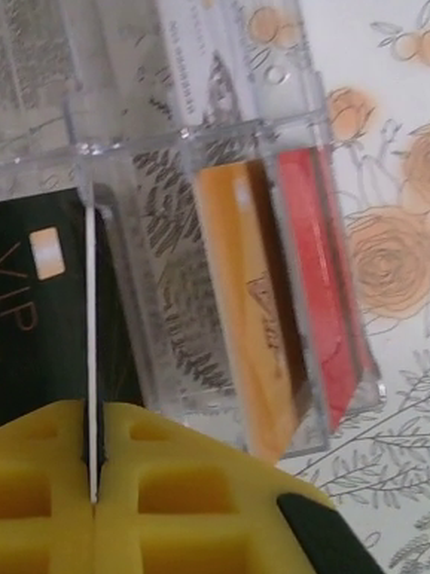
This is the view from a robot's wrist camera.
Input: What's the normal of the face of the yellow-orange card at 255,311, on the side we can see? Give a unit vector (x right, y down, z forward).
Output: (0.86, -0.12, -0.50)
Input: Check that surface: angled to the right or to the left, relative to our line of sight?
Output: to the right
